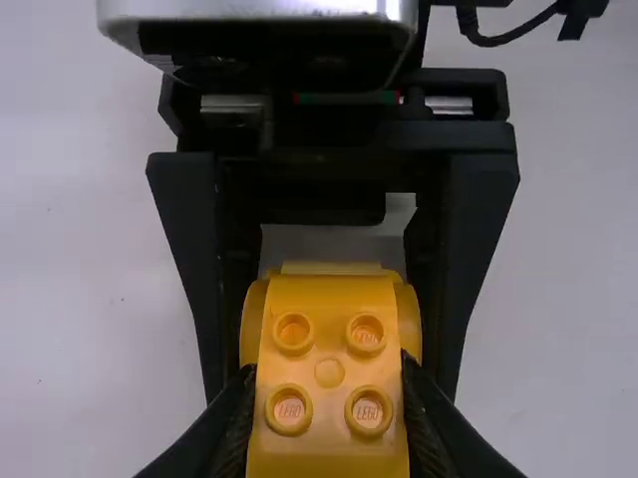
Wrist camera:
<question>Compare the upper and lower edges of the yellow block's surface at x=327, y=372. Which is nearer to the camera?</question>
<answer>the lower edge</answer>
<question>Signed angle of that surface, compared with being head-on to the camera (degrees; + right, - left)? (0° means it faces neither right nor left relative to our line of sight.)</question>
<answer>-1</answer>
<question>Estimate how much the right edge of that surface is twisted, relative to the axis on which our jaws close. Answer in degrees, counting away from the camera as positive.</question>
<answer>0</answer>
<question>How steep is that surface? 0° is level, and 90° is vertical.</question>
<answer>1 degree</answer>
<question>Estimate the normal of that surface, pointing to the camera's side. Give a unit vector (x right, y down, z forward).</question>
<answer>x=-0.03, y=-0.53, z=-0.85</answer>
